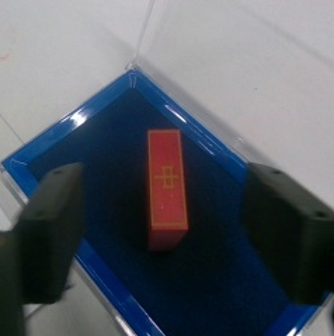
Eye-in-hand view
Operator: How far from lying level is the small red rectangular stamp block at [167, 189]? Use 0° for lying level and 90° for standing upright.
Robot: 1°
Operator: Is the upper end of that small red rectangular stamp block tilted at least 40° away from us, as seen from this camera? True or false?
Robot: false
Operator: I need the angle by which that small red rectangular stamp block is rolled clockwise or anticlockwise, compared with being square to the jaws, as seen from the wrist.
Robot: 1° anticlockwise
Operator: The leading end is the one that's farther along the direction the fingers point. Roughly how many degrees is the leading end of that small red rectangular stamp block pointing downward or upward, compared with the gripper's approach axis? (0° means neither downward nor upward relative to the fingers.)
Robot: 50° up
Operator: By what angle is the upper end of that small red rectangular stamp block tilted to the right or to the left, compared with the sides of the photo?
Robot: 3° left
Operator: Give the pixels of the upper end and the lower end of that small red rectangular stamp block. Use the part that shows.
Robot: [164, 130] and [170, 249]
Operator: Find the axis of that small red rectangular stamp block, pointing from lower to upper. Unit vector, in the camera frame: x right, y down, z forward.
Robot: x=-0.05, y=-0.93, z=0.37
